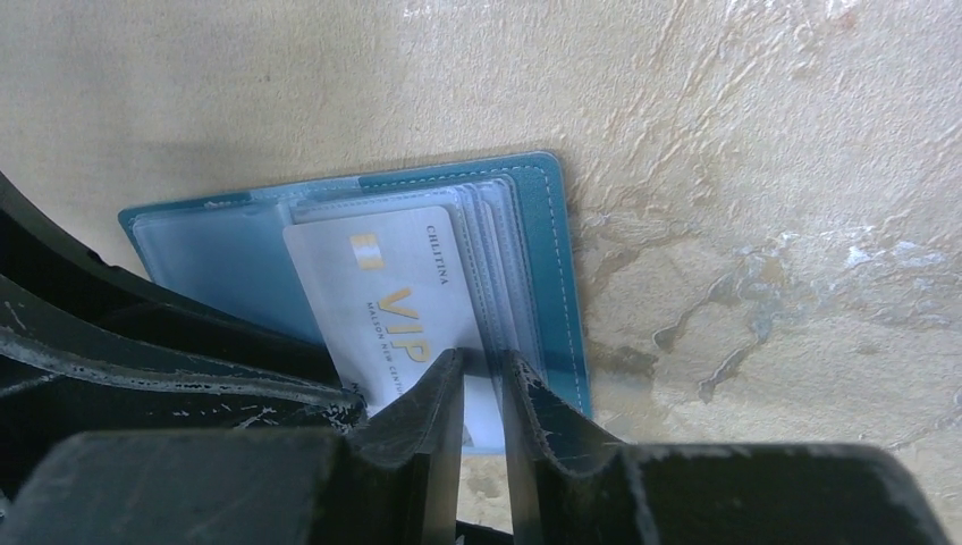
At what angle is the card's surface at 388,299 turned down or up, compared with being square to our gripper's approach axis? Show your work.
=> Normal (right, down, forward): x=-0.24, y=0.37, z=-0.90
Fingers: x=0.01, y=-0.72, z=0.70
Result: Up by 24 deg
